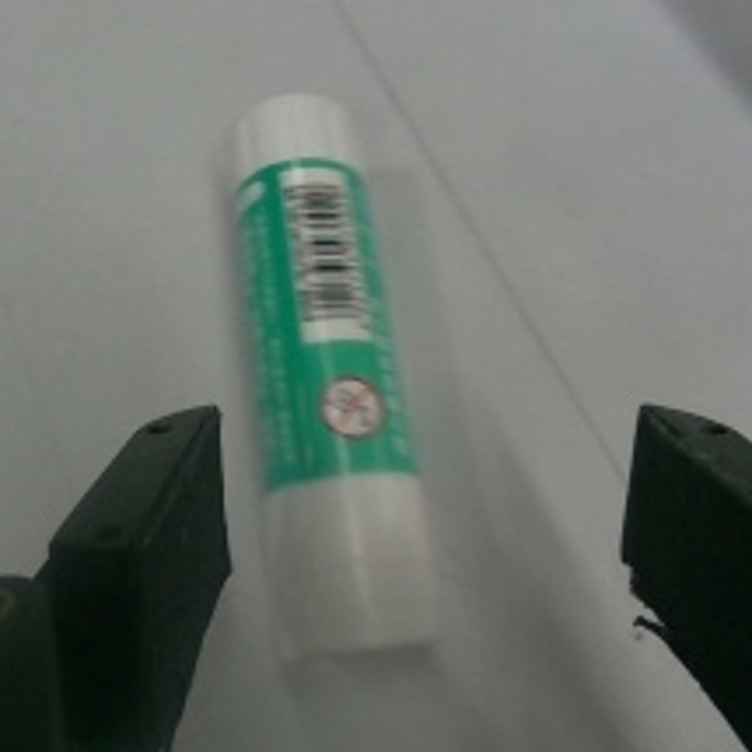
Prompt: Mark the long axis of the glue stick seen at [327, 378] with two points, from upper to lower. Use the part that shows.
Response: [293, 97] and [360, 650]

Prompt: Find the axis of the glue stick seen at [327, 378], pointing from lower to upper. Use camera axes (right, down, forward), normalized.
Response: [-0.13, -0.93, 0.34]

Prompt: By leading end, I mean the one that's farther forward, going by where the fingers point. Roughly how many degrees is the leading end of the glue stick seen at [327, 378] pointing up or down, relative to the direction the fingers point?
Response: 55° up

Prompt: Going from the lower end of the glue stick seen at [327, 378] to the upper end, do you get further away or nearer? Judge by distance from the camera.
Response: further away

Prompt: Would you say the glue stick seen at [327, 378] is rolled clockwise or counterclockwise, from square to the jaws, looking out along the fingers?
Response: counterclockwise

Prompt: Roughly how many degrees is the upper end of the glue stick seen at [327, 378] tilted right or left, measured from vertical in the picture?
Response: 7° left

